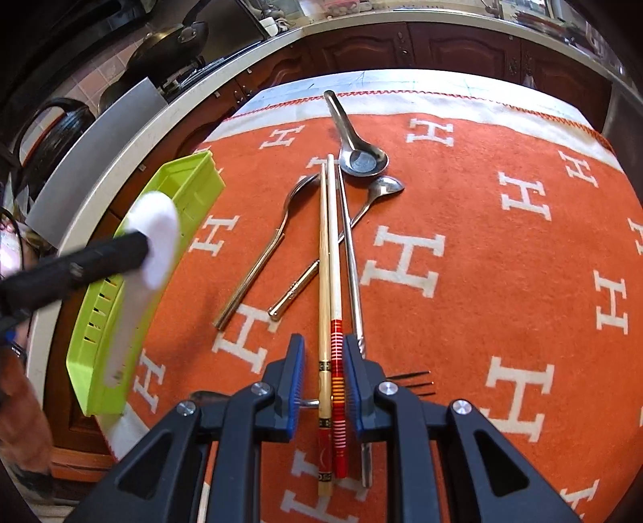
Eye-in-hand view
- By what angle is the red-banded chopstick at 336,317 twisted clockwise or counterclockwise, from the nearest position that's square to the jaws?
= 0°
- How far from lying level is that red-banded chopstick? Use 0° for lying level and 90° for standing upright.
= 0°
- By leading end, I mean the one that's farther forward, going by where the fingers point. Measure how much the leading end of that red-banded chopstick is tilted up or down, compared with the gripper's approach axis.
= Up by 47°
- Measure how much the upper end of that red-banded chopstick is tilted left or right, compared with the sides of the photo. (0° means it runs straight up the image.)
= Left by 2°
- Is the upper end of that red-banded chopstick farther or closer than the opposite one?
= Farther
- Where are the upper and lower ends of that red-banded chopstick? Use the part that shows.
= 329,154 and 338,478
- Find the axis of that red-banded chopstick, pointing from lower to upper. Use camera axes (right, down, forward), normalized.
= (0.00, -0.85, 0.52)
